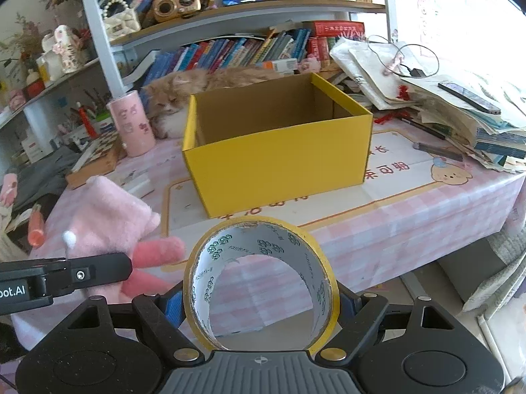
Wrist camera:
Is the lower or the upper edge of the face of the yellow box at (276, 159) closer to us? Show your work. Normal (right, down, forward): [0.20, 0.66, -0.72]
Result: the upper edge
